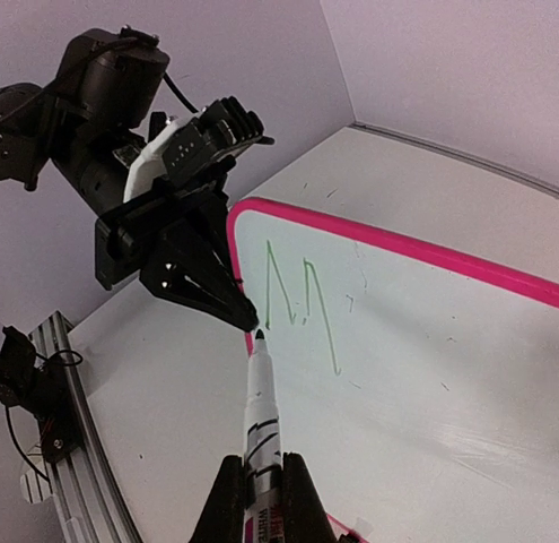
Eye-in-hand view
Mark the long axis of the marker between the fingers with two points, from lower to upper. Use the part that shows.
(265, 542) and (260, 330)

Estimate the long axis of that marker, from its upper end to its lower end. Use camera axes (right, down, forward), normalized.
[0.05, 0.48, -0.88]

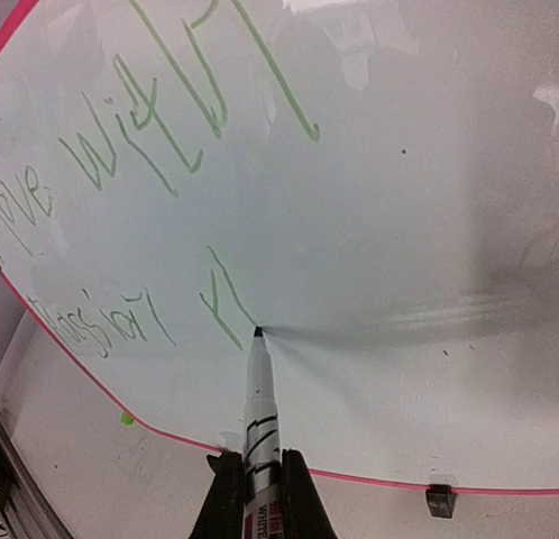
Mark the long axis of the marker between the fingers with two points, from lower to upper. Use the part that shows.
(262, 538) and (261, 327)

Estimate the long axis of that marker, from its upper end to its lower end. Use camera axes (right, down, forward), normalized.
[0.05, 0.33, -0.94]

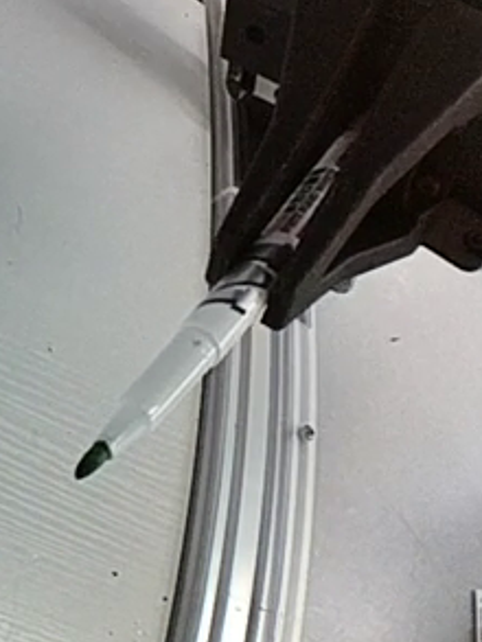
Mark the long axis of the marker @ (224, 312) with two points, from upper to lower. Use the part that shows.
(356, 132) and (78, 479)

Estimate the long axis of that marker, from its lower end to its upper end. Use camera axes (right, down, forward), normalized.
[0.50, -0.62, 0.60]

